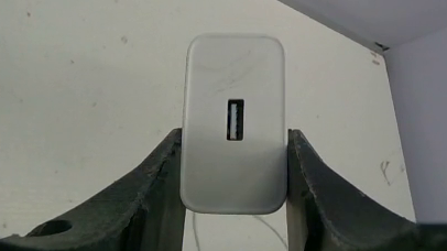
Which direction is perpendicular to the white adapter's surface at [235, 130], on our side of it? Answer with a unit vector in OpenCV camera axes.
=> x=-0.05, y=-0.06, z=-1.00
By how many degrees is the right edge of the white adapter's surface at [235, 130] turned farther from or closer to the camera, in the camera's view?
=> 1° closer to the camera.
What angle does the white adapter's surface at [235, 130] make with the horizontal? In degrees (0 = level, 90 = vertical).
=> 47°.
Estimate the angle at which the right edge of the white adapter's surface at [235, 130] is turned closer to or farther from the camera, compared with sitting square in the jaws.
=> 2° farther from the camera.
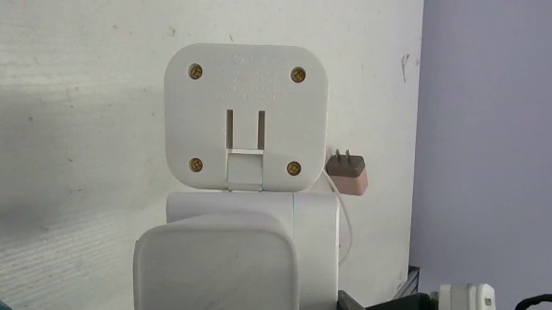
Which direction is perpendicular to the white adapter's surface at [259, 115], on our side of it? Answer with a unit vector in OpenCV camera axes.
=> x=-0.03, y=-0.12, z=-0.99
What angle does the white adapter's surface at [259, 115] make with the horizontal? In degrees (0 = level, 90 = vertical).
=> 56°.
